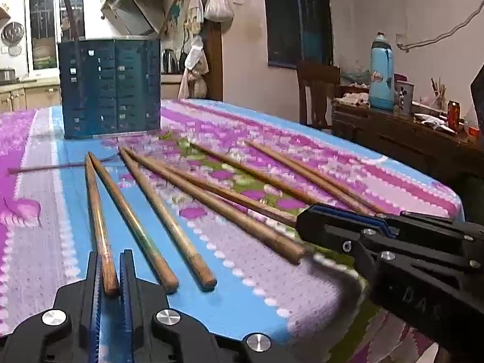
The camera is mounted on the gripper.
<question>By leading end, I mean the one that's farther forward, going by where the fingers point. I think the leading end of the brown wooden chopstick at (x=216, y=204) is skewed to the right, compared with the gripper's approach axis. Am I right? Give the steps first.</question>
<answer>Ends: left (x=128, y=151); right (x=302, y=259)
Axis, right to left (right, down, forward): (-0.70, -0.33, 0.64)
Fingers: (-0.43, -0.26, 0.86)
Result: No</answer>
